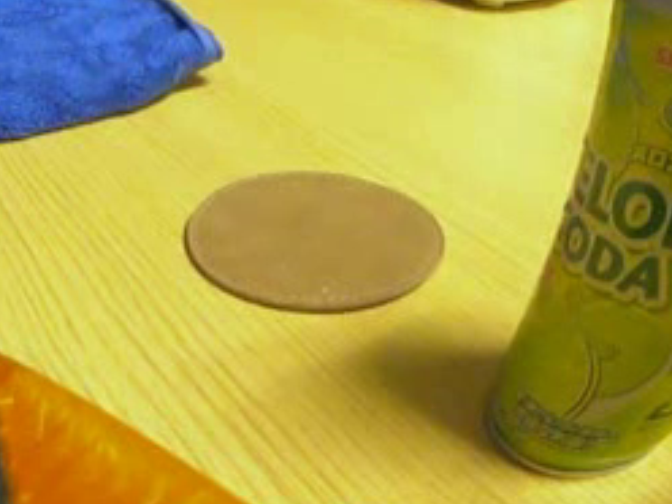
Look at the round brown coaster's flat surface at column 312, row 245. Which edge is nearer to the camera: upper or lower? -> the lower edge
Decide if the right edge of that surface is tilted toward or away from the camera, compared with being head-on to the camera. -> away from the camera
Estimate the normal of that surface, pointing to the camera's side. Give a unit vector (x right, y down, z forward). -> (0.13, -0.81, -0.58)
